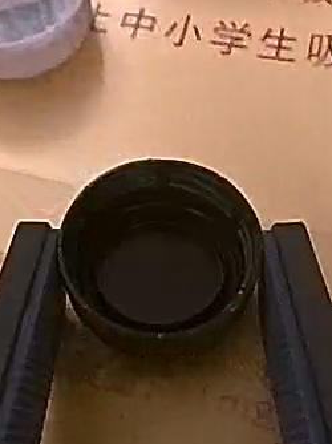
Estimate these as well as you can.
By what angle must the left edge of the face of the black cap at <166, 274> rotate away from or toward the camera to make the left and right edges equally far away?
Turn it toward the camera by 7°.
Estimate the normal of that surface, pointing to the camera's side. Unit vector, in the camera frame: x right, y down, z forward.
x=-0.12, y=-0.01, z=-0.99
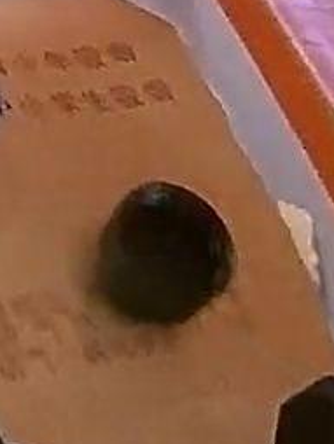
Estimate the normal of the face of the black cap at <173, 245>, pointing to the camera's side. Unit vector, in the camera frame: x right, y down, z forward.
x=0.49, y=-0.40, z=-0.77
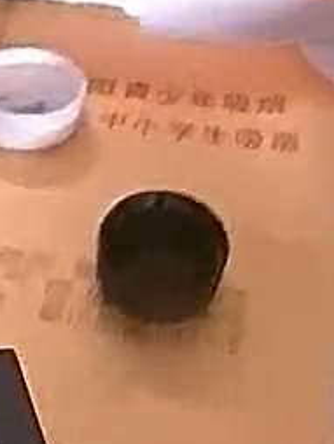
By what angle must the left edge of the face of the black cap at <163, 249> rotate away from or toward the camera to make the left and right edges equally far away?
Turn it away from the camera by 5°.
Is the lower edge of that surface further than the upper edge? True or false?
False.
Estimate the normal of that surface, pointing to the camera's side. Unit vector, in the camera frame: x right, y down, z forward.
x=0.07, y=-0.58, z=-0.81
